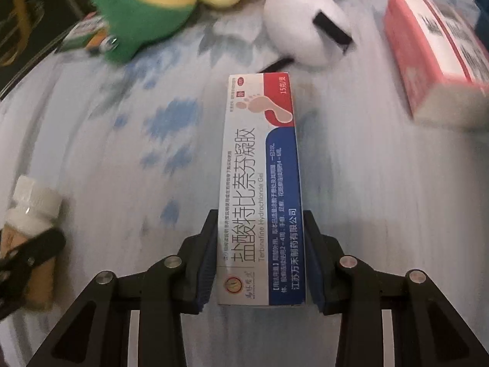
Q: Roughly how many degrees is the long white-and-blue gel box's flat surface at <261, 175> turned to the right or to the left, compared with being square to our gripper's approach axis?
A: 7° to the left.
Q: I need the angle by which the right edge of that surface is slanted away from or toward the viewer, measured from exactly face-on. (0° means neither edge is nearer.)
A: 5° toward the viewer.
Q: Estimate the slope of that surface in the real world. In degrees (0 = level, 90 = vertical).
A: 2°.
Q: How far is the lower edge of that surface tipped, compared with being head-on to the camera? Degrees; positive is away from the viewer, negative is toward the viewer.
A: -20
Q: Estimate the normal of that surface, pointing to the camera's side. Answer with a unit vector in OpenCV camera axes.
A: x=-0.15, y=-0.31, z=-0.94
